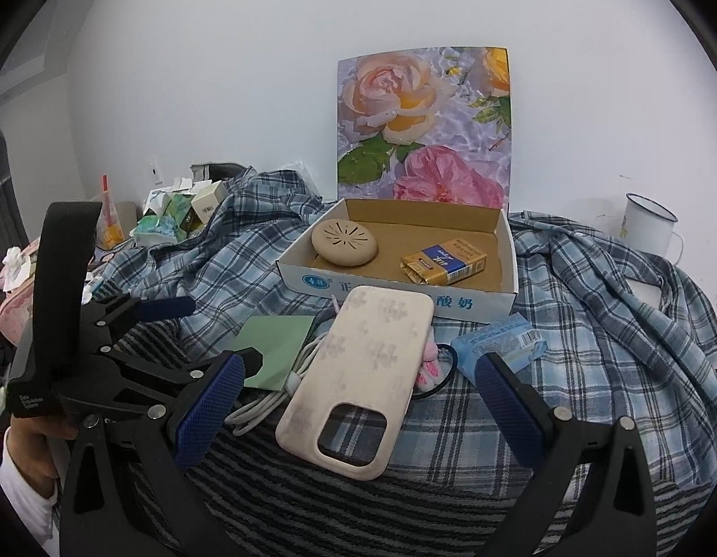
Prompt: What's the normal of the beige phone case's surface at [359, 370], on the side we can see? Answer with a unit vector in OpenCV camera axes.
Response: [-0.16, -0.73, -0.66]

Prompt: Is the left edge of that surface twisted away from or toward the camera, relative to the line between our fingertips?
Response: Away from the camera

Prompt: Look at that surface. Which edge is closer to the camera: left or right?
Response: The right edge

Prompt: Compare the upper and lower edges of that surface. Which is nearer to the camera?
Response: The lower edge

